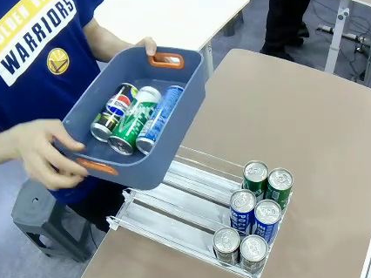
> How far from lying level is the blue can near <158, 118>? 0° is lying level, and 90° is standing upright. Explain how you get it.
Ends: upper <177, 85>; lower <140, 151>
Axis, lower to upper (right, down, forward): (0.36, -0.77, 0.53)
Up: (-0.14, -0.61, -0.78)
Result: 0°
